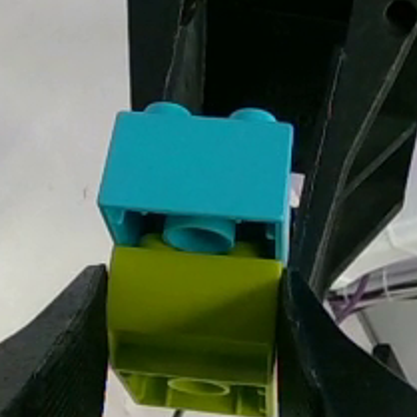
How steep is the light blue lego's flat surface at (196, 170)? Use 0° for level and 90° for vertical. 62°.
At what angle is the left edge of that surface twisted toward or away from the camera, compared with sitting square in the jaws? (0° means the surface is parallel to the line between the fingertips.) 3° away from the camera.
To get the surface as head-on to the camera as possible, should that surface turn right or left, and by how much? Turn it 5° right.
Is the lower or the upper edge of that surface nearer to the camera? The lower edge.
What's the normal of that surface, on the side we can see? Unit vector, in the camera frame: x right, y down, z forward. x=-0.07, y=-0.41, z=-0.91
